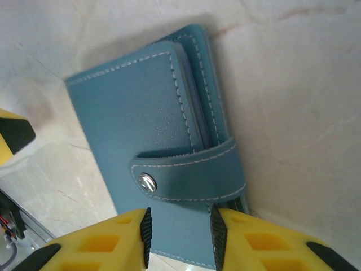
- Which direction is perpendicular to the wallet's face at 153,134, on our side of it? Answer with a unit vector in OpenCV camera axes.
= x=-0.51, y=0.37, z=-0.77
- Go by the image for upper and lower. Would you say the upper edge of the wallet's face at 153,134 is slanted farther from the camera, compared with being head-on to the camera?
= Nope
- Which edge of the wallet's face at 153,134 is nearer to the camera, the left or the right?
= The right edge
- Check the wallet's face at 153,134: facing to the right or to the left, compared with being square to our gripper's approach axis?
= To the left
